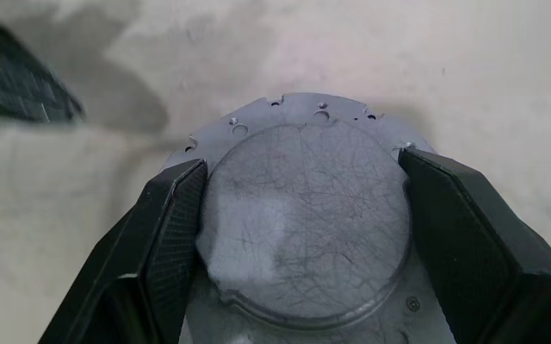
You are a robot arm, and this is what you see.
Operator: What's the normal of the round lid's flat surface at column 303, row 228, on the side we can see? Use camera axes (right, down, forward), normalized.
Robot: [-0.04, -0.52, -0.85]
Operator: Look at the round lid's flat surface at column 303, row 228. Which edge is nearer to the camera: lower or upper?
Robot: Lower.
